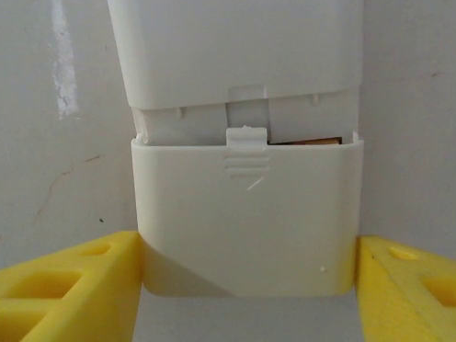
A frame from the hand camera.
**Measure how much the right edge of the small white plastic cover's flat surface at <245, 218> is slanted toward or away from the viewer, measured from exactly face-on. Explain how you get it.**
Normal (right, down, forward): (-0.07, 0.37, -0.93)
Result: 2 degrees toward the viewer.

